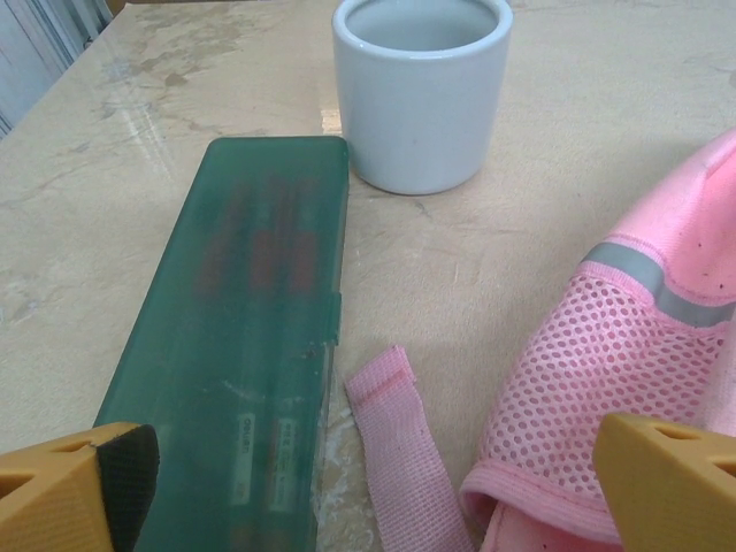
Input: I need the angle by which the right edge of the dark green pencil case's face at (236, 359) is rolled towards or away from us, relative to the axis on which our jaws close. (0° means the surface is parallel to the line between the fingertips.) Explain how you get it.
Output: Normal (right, down, forward): x=0.03, y=-0.59, z=-0.80
Line between the fingertips: x=1.00, y=0.00, z=-0.01
Result: 2 degrees away
